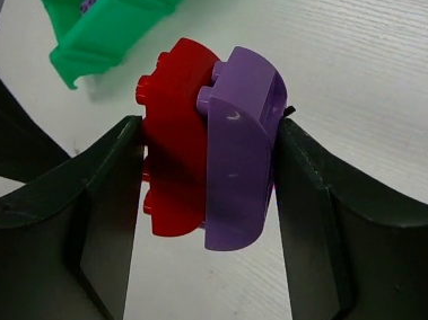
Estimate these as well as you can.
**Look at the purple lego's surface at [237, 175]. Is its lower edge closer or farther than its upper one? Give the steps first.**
Normal (right, down, forward): (-0.22, 0.64, -0.74)
Result: farther

